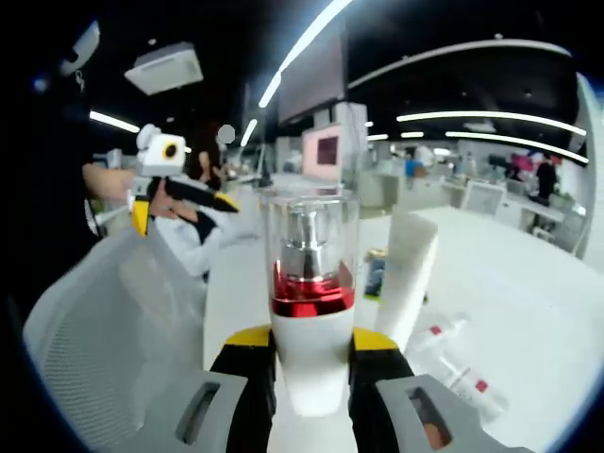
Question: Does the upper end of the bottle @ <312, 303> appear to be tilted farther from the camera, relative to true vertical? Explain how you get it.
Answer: Ends: upper <307, 187>; lower <318, 416>
Axis, lower to upper (right, down, forward): [-0.05, -0.99, -0.13]
Up: [-0.06, -0.95, -0.31]
Result: Yes.

